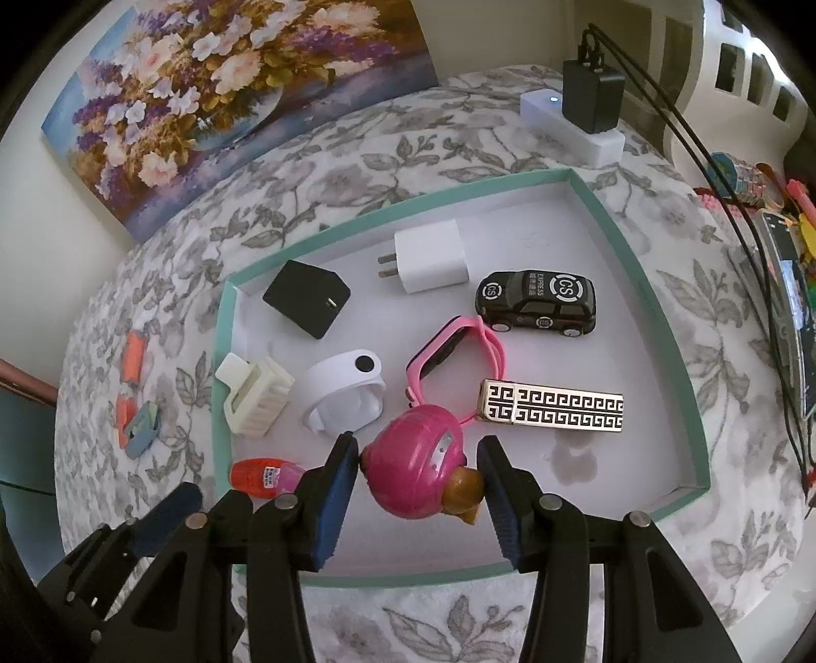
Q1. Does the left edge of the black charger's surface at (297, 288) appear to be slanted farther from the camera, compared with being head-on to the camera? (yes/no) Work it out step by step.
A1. Normal (right, down, forward): x=-0.32, y=-0.40, z=-0.86
Result: Yes

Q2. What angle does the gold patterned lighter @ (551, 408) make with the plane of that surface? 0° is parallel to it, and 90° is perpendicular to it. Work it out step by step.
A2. Ends: left (478, 399); right (624, 415)
Axis, right to left (right, down, forward): x=-0.99, y=-0.13, z=0.11
Other normal: x=-0.32, y=-0.40, z=-0.86
Result: 16°

